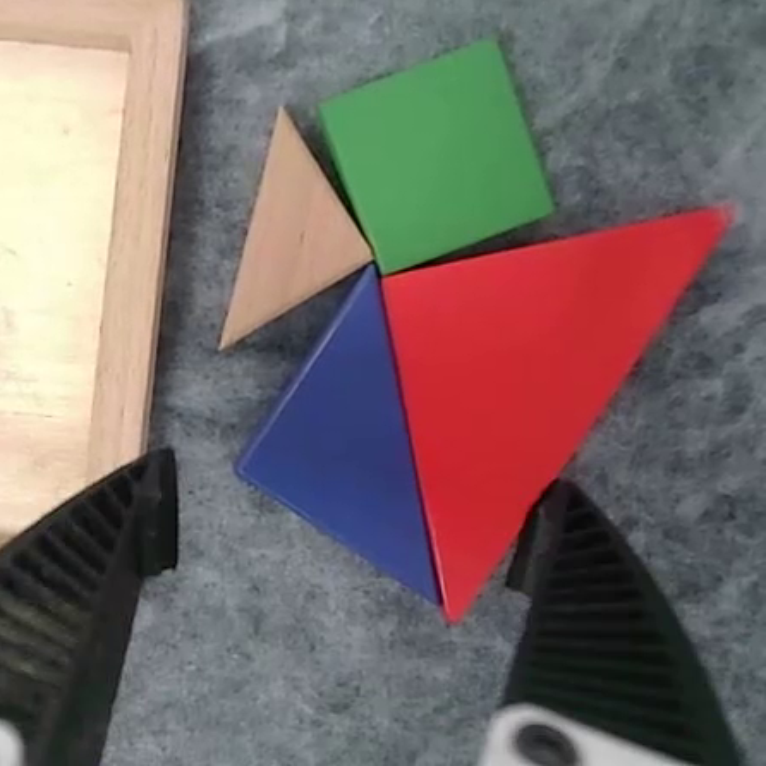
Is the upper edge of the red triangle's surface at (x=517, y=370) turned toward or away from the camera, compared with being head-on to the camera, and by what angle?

Toward the camera by 1°

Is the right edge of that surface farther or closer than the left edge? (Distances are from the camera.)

Farther

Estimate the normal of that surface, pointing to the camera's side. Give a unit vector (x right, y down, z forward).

(0.11, 0.03, -0.99)

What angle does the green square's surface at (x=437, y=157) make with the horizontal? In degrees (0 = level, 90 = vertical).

2°

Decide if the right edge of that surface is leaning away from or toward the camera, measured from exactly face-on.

Away from the camera

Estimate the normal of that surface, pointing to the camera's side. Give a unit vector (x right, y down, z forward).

(0.14, 0.10, -0.99)

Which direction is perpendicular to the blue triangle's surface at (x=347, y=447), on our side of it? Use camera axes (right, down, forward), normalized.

(0.20, 0.04, -0.98)

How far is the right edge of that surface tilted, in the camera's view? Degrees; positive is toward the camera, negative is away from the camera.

-9

